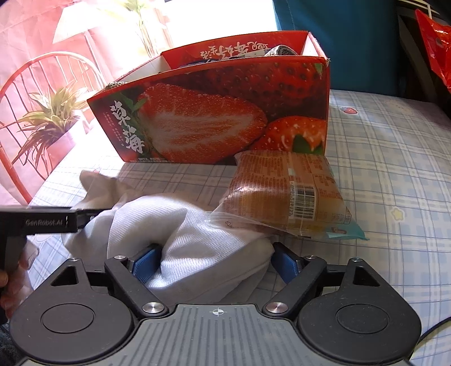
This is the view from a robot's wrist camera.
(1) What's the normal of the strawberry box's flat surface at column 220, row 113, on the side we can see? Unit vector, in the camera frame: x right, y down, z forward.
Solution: [-0.30, 0.73, -0.62]
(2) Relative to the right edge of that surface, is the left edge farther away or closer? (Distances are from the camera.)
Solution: farther away
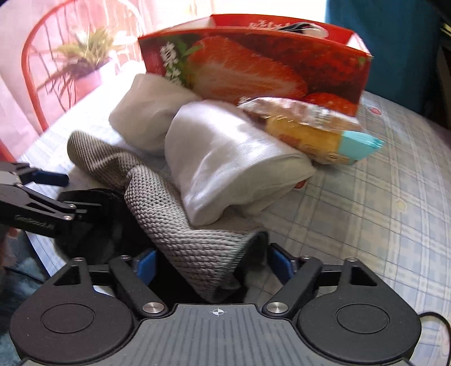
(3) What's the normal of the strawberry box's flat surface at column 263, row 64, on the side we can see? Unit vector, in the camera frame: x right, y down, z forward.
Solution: [-0.47, 0.70, -0.53]
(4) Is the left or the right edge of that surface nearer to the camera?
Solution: right
